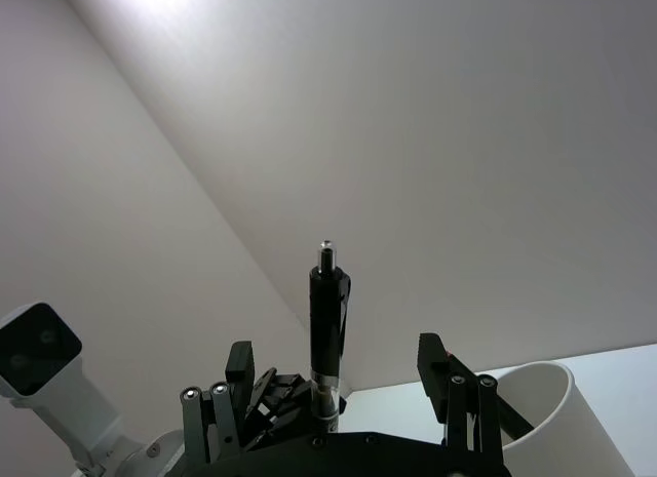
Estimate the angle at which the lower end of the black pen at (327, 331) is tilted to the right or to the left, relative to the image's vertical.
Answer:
1 degree left
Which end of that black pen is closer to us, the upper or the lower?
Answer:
Upper
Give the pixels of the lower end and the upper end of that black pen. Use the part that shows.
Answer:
(325, 431) and (328, 241)
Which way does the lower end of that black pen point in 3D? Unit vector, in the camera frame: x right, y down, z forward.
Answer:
[-0.01, 0.88, 0.47]
